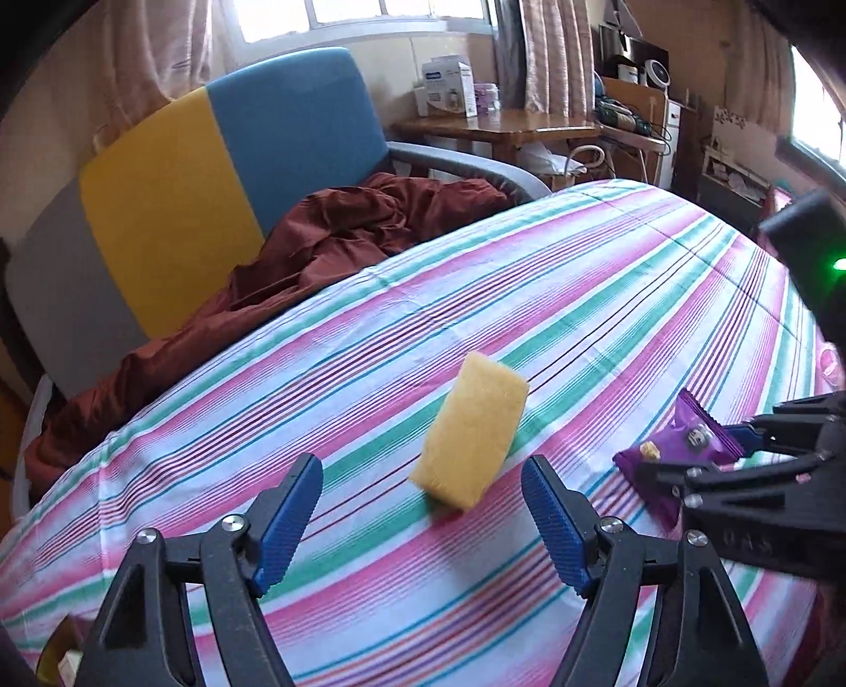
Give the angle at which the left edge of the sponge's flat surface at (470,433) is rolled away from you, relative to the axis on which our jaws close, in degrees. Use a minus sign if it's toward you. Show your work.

Normal (right, down, forward): (-0.09, -0.64, -0.77)
Line between the fingertips: (1.00, 0.01, 0.02)
Result: 7

